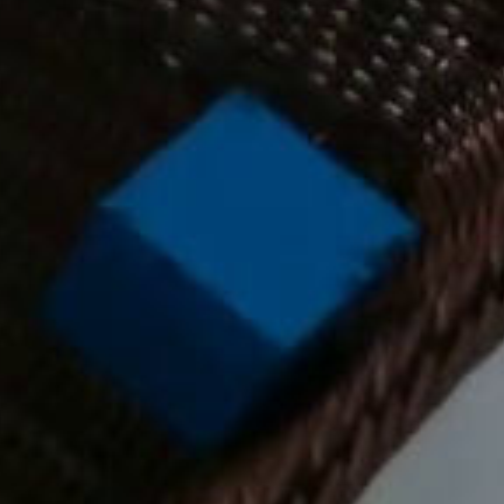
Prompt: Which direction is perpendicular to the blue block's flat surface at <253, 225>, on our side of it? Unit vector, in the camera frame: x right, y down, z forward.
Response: x=0.33, y=-0.55, z=-0.77

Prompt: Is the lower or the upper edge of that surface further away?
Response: Upper

